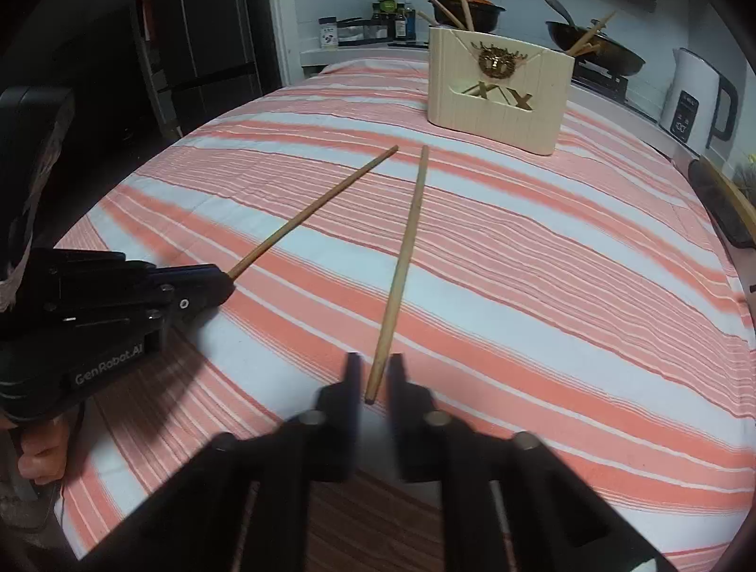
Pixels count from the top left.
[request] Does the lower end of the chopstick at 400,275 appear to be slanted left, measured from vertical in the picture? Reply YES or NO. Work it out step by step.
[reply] Ends: lower 369,404; upper 428,146
Result: YES
